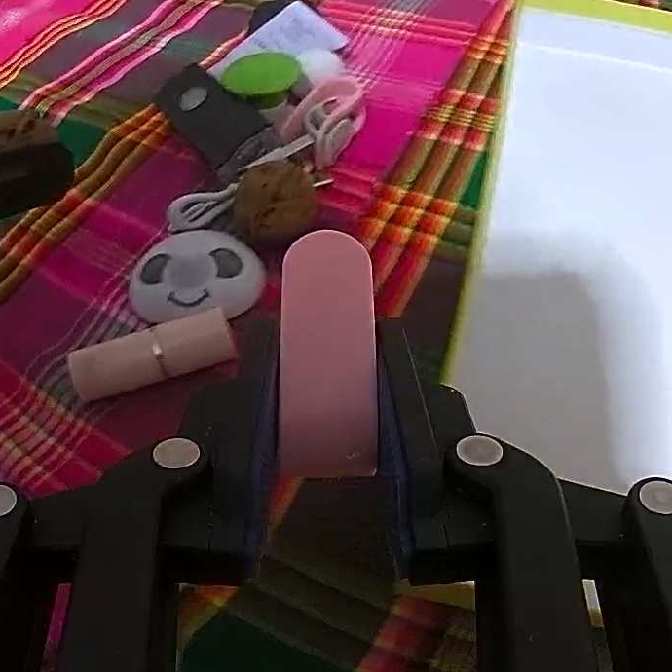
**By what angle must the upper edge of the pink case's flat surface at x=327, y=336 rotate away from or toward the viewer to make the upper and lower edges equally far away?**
turn it toward the viewer by 23°

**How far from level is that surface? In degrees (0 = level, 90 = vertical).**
11°

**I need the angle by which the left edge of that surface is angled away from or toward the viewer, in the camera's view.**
away from the viewer by 5°

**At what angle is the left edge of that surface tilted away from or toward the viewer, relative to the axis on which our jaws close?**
away from the viewer by 5°

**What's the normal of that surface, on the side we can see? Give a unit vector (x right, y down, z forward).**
x=-0.06, y=-0.39, z=-0.92

